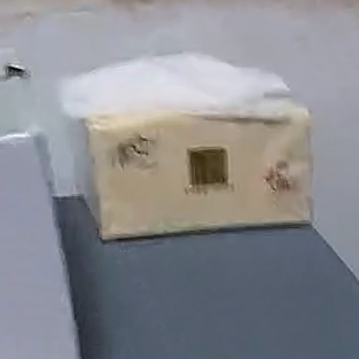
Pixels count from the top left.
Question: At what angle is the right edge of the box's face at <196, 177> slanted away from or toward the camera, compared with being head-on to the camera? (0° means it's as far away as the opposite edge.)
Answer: 18 deg away.

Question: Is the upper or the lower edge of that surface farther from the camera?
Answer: Lower.

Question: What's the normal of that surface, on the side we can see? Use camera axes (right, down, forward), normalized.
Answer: (0.26, 0.34, -0.90)

